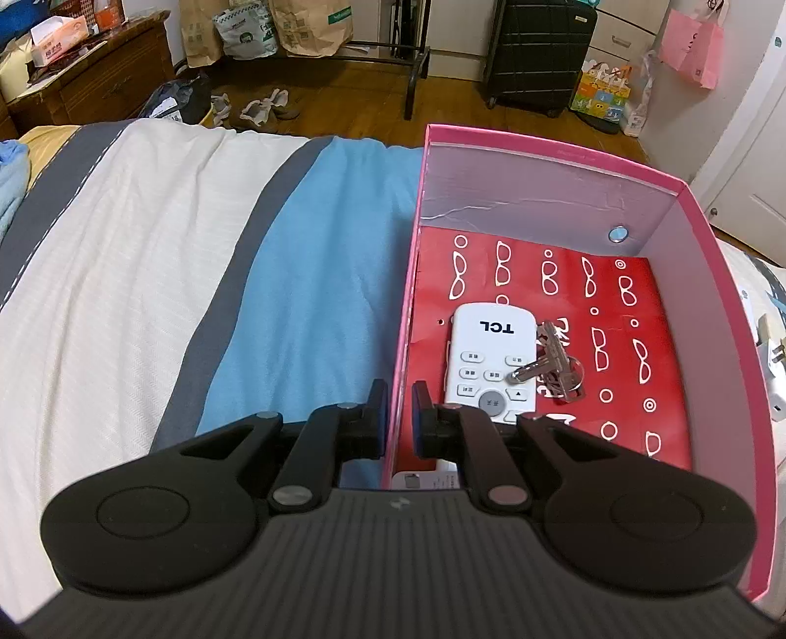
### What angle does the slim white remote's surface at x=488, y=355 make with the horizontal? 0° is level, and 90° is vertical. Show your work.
Normal (right, down, forward): [-0.07, -0.46, -0.88]
Up: [0.06, -0.48, -0.88]
Result: 8°

